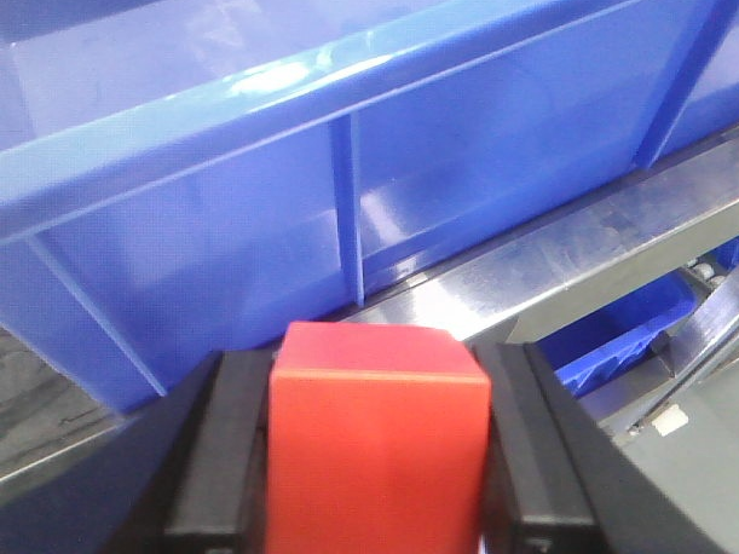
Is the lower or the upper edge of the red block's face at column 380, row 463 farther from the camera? The lower edge.
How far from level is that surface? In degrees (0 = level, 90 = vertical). 45 degrees.
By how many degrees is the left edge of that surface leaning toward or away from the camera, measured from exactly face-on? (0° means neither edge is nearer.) Toward the camera by 6 degrees.
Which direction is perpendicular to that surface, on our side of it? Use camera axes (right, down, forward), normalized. (0.07, 0.20, -0.98)
